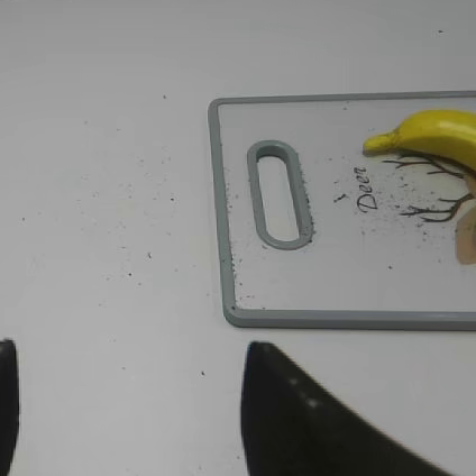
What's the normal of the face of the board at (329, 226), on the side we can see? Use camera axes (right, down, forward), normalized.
[0.08, -0.61, -0.79]
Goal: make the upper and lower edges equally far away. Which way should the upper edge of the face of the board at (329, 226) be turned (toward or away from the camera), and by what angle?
Turn it toward the camera by 40 degrees.
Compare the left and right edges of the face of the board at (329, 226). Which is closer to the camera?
The left edge.
